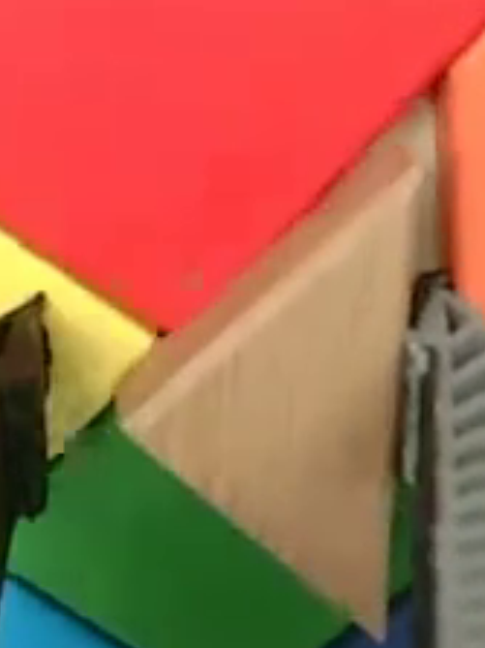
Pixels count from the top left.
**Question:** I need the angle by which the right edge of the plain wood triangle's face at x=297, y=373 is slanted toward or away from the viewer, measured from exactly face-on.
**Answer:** away by 7°

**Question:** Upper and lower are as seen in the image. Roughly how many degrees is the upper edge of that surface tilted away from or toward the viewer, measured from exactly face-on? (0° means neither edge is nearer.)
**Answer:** toward by 32°

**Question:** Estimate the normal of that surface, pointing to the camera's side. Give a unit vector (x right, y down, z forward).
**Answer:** (0.06, 0.50, -0.87)

